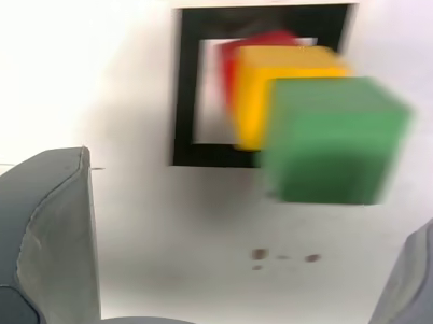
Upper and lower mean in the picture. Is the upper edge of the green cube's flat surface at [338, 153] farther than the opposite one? No
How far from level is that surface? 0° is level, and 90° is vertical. 1°
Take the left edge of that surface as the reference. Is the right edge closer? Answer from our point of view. No
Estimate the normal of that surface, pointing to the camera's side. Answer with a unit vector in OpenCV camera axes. (0.10, 0.45, -0.89)
